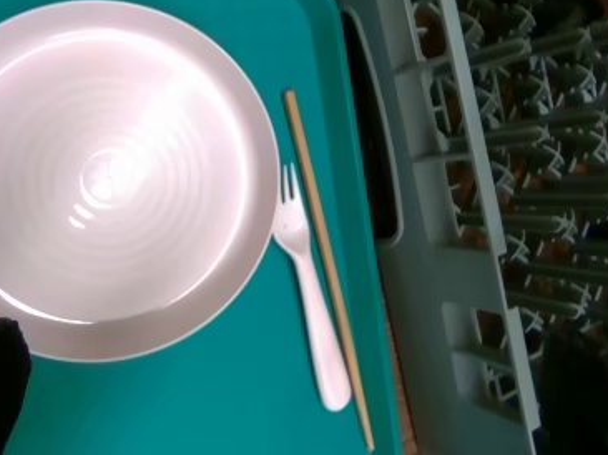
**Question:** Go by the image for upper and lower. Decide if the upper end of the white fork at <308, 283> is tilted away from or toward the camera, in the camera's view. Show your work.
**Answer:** Ends: upper <278, 168>; lower <340, 410>
Axis, lower to upper (right, down, forward): x=-0.24, y=-0.95, z=-0.18
Result: Toward.

